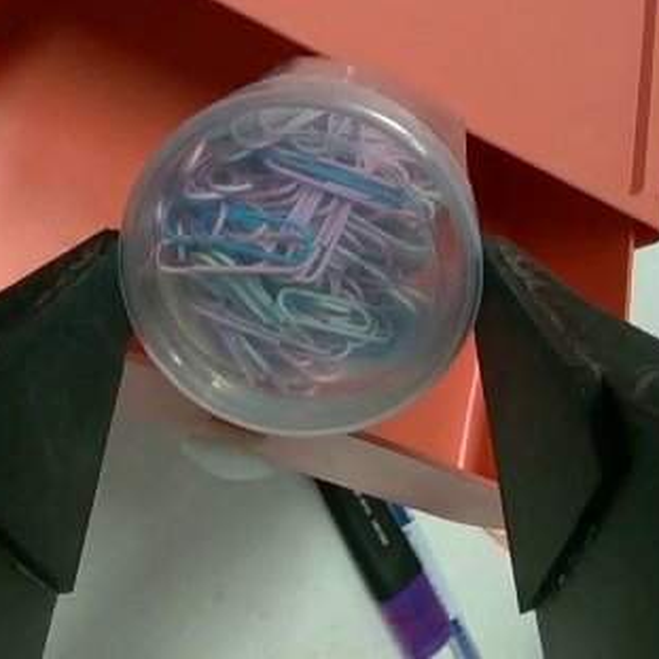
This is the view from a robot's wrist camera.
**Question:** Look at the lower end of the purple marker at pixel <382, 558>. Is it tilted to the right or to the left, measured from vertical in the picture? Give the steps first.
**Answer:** Ends: lower <441, 651>; upper <329, 472>
Result: right

